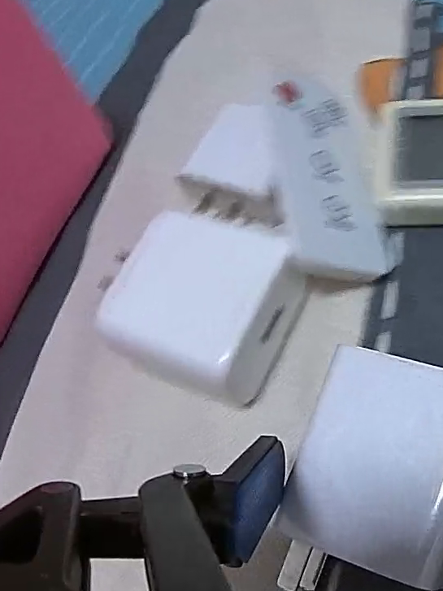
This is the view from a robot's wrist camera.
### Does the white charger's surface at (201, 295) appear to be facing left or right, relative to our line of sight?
Left

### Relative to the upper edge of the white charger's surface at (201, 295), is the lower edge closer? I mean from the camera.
Yep

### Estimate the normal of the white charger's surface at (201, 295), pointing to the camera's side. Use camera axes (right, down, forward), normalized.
x=-0.32, y=-0.46, z=-0.83

